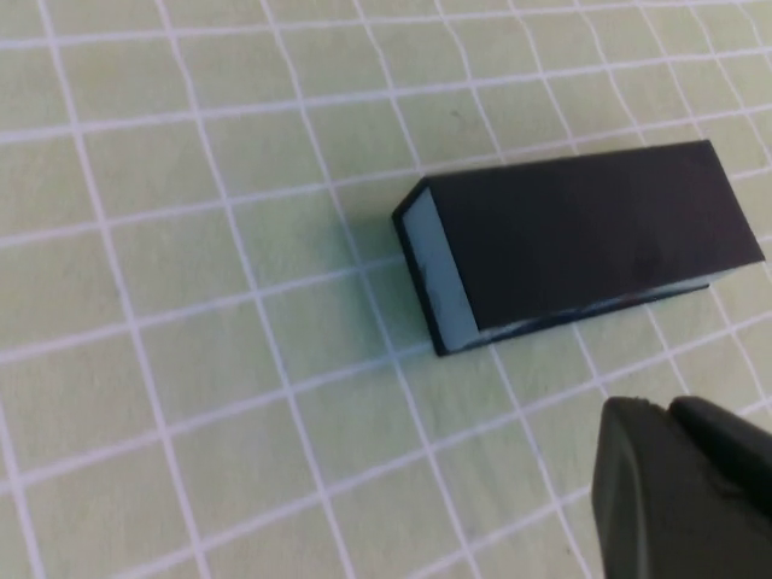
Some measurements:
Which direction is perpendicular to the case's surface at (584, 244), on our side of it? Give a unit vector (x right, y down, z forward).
x=0.35, y=-0.37, z=-0.86
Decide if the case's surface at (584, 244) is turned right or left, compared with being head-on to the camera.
right
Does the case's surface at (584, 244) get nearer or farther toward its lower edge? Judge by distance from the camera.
nearer
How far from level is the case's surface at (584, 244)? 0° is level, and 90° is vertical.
2 degrees
